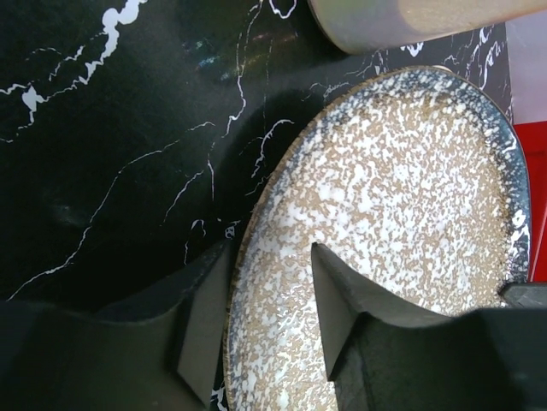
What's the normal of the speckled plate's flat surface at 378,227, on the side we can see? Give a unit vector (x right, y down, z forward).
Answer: x=0.51, y=0.14, z=-0.85
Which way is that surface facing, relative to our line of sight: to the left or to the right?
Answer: right
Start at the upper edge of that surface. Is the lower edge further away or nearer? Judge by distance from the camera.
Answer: further away
